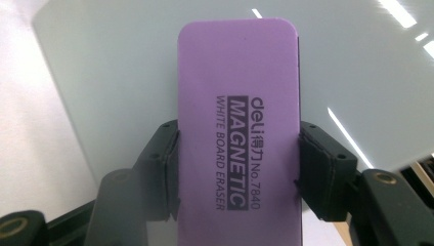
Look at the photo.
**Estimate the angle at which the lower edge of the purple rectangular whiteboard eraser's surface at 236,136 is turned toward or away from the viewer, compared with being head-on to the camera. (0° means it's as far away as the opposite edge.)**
0 degrees.

